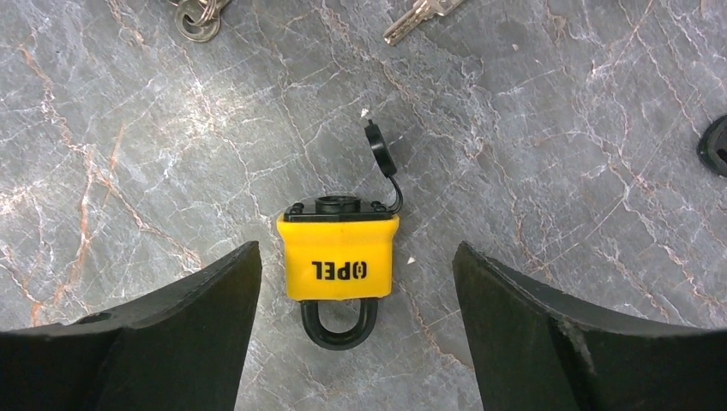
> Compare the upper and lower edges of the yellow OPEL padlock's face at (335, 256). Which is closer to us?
upper
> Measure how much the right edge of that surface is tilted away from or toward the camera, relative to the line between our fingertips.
away by 4°
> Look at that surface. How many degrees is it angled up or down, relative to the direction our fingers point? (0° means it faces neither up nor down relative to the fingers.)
up by 42°
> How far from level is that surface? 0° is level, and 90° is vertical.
6°
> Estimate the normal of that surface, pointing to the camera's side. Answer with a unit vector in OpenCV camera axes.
x=0.07, y=0.15, z=-0.99
